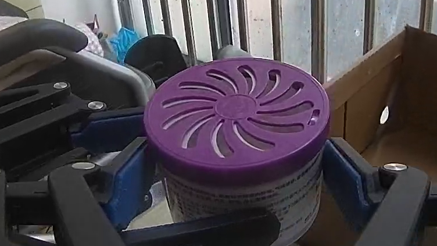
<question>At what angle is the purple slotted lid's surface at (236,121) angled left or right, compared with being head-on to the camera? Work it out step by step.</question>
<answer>Normal (right, down, forward): [-0.08, -0.73, -0.68]
Result: 4 deg left.</answer>
